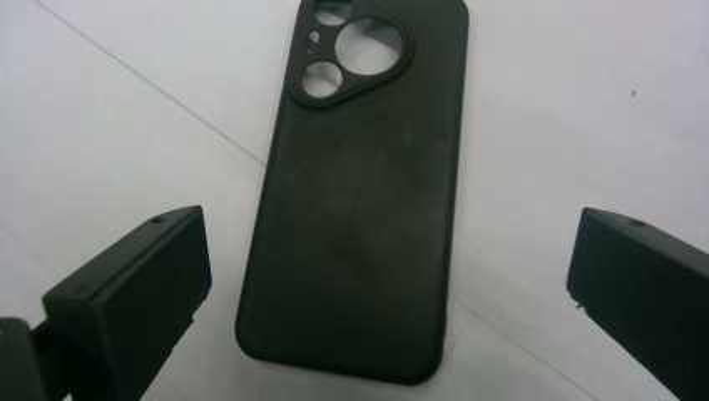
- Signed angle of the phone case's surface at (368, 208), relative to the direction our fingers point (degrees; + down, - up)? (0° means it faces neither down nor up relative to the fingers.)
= -31
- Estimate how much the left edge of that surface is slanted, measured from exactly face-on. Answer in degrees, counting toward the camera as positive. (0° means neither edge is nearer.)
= -3
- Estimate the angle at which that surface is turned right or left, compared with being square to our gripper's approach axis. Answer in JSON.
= {"direction": "left", "degrees": 7}
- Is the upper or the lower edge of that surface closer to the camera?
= lower
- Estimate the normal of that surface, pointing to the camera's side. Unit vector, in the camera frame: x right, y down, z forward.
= x=-0.09, y=-0.22, z=-0.97
